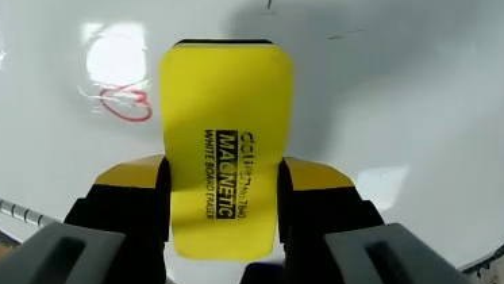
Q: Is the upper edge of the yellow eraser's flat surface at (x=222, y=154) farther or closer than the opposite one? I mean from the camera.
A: Closer
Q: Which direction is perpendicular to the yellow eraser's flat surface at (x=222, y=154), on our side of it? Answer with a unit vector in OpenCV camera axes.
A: x=0.07, y=0.44, z=-0.90
